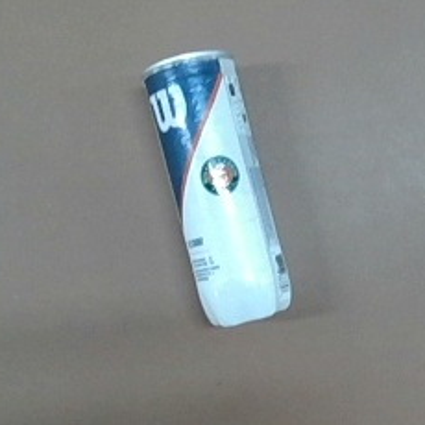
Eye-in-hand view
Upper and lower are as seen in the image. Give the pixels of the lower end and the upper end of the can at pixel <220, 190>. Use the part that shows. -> <250, 321> and <189, 52>
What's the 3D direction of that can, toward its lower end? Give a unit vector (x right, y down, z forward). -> x=0.21, y=0.98, z=-0.02
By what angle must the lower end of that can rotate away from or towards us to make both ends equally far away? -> Turn it 3 deg away from us
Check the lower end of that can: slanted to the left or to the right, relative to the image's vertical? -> Right
